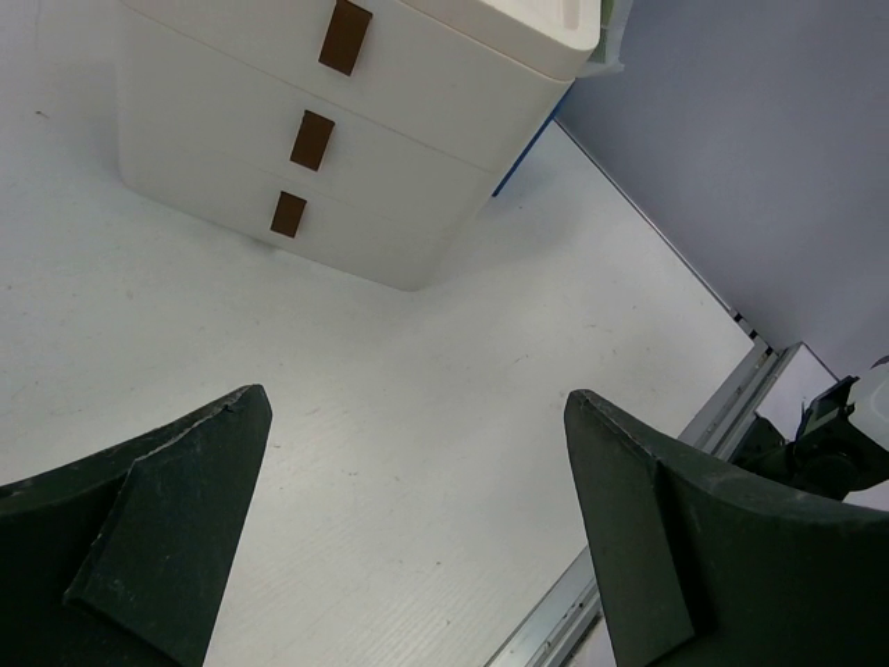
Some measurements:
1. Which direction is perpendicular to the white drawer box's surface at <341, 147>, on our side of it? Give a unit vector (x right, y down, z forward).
[-0.09, 0.81, -0.58]
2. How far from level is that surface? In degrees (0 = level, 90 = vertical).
90°.
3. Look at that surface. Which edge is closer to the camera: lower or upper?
The upper edge.
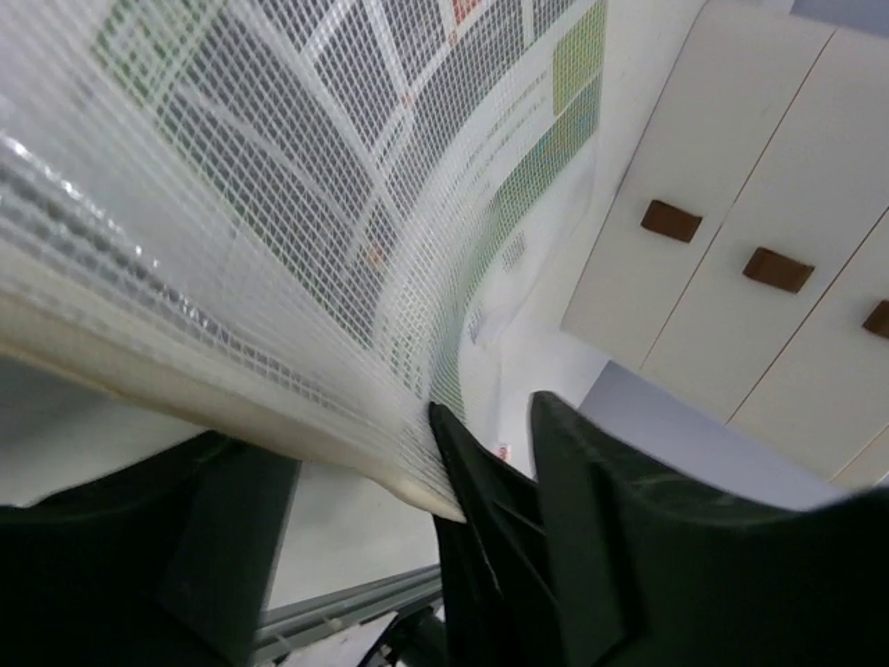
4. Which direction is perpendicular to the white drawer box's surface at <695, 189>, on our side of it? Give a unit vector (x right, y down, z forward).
[-0.58, 0.33, -0.74]
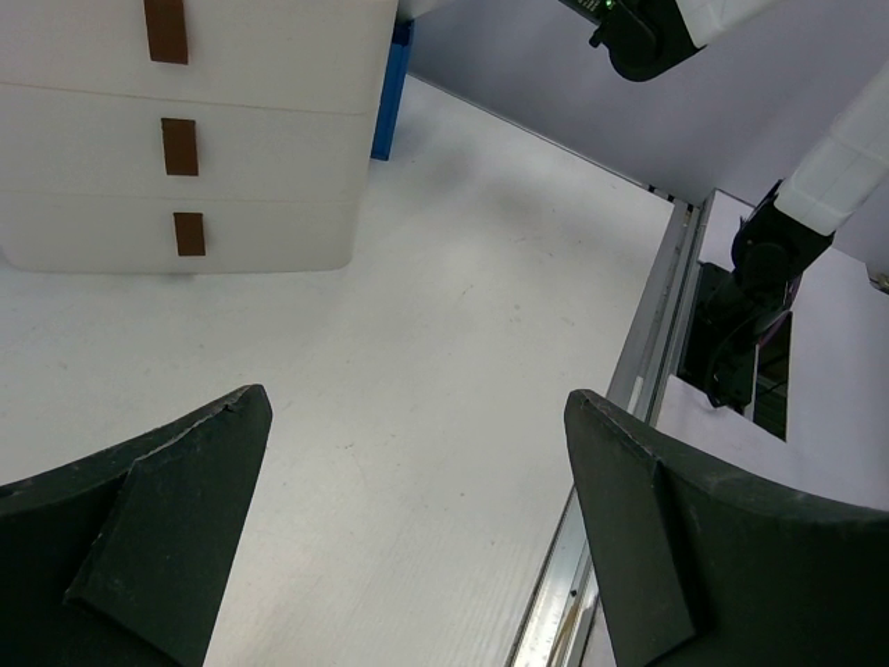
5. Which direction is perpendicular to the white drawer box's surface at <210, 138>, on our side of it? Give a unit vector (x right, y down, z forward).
[0.27, 0.78, -0.57]
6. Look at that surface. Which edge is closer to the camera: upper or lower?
The upper edge.
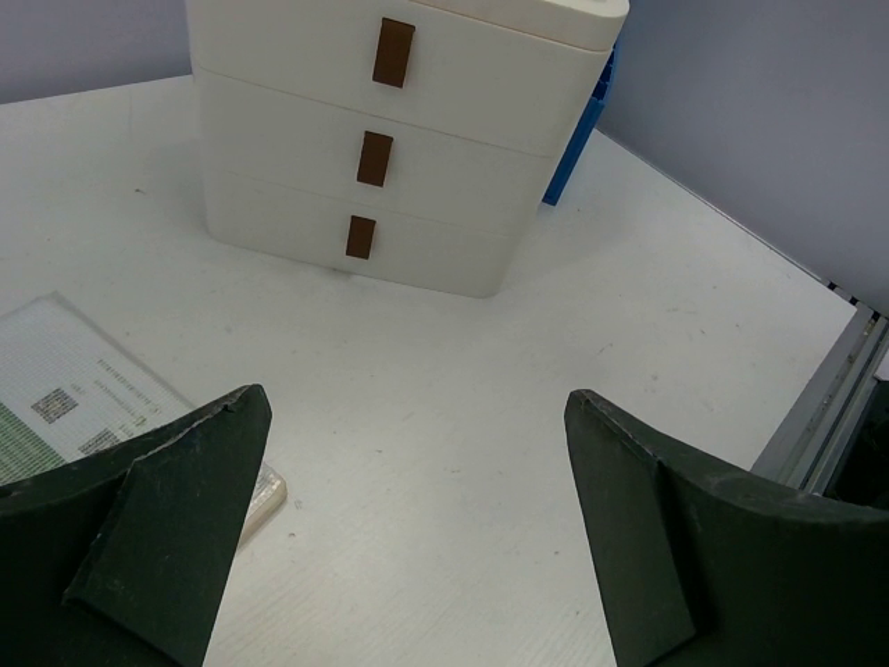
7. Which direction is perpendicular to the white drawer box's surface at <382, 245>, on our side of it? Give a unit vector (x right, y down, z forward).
[-0.04, 0.75, -0.65]
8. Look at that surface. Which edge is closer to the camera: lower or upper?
The upper edge.
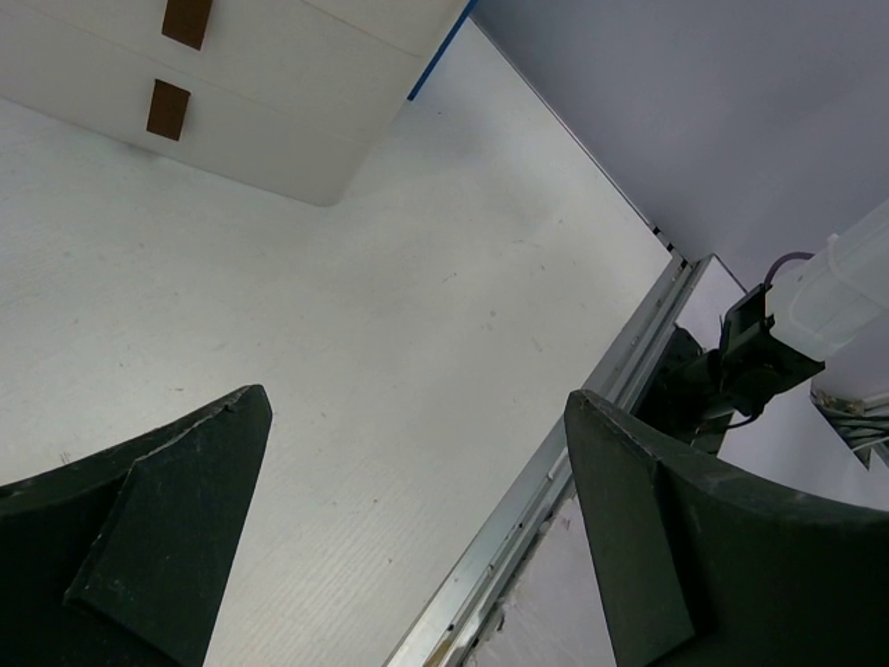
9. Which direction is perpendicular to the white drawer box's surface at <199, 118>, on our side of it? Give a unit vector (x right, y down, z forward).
[0.04, 0.88, -0.47]
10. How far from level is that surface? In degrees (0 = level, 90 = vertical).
90°.
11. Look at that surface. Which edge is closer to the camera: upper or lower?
The upper edge.
